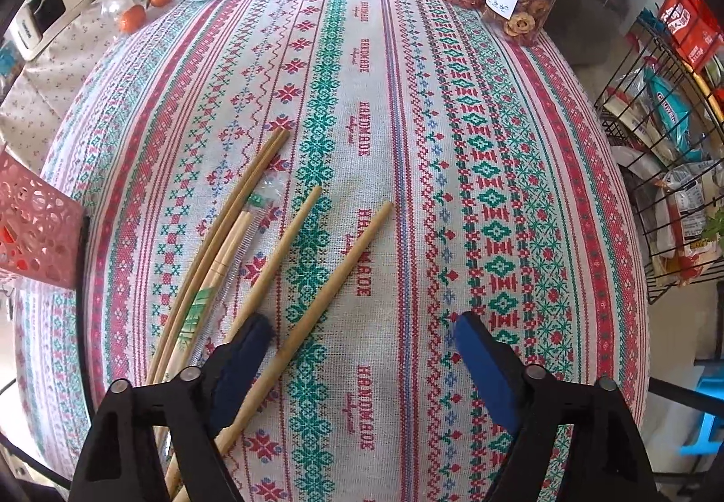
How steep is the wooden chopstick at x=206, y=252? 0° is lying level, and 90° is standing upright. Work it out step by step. Ends: upper x=284, y=129; lower x=152, y=386
Axis, lower to upper (right, down, forward): x=0.44, y=-0.88, z=0.21
Up: x=-0.01, y=-0.24, z=-0.97
Result: 0°
